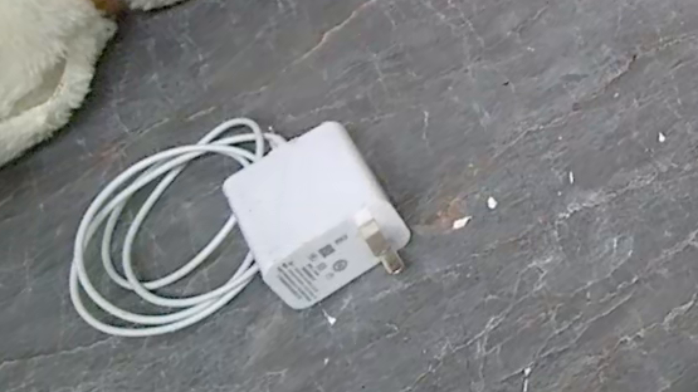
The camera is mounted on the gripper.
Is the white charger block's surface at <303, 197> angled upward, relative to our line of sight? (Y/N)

Y

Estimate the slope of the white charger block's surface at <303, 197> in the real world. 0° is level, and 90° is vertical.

3 degrees

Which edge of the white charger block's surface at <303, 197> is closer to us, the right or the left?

right

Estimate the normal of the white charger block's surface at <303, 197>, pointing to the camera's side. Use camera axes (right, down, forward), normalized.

x=-0.45, y=-0.58, z=-0.68

